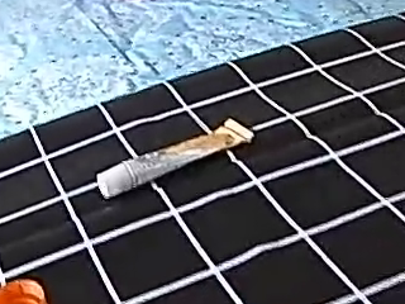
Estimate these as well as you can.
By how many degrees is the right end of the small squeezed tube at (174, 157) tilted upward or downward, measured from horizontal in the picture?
22 degrees up.
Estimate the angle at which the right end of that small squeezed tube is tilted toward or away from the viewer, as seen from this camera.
27 degrees away.
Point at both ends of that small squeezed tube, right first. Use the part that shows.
(251, 127) and (98, 188)
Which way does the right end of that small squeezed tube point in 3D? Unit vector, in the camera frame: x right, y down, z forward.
x=0.82, y=-0.32, z=0.48
